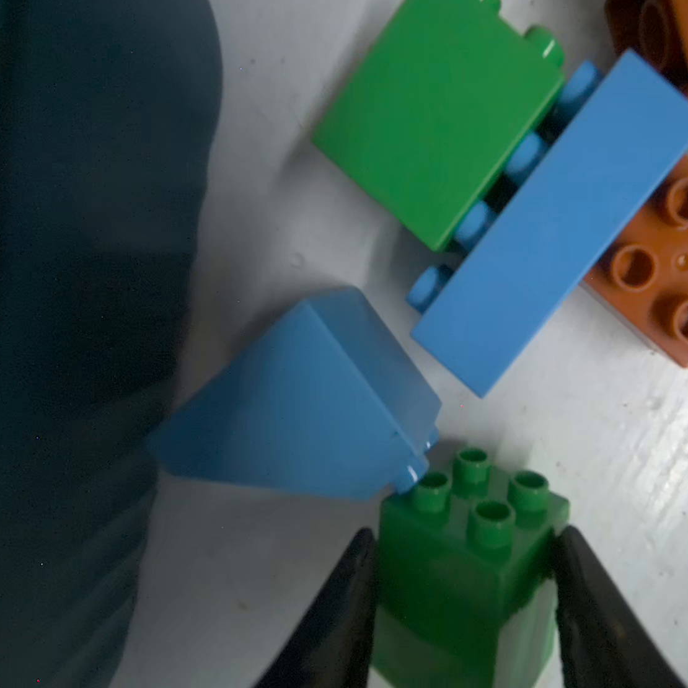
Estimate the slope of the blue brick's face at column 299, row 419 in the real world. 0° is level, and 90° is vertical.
1 deg.
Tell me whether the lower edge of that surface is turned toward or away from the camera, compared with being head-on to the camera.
Away.
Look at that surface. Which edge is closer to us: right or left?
Right.
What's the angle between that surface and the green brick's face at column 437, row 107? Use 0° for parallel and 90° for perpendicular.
1 deg.
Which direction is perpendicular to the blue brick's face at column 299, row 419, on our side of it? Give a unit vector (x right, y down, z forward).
[-0.35, 0.21, -0.91]
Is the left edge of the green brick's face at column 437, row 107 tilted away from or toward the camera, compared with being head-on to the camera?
Away.
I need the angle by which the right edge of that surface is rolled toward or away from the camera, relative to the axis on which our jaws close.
Toward by 5 deg.
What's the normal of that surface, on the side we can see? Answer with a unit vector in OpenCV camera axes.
[-0.34, 0.20, -0.92]
